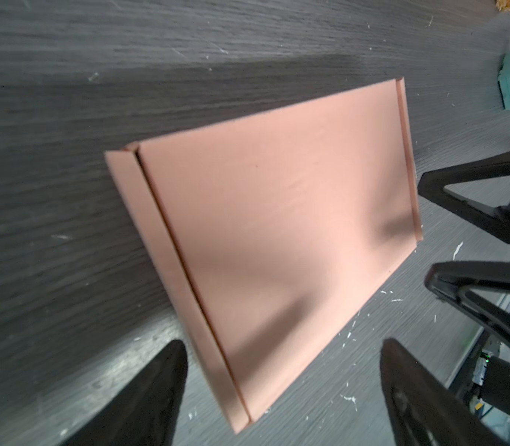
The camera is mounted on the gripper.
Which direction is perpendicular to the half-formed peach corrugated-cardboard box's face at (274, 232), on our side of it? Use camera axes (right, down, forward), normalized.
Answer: x=0.51, y=0.08, z=-0.86
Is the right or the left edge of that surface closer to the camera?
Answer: Left.
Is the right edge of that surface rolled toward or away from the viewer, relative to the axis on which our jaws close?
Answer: Away.
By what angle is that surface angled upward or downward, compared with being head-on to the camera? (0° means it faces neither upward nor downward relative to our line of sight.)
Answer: Down by 7 degrees.
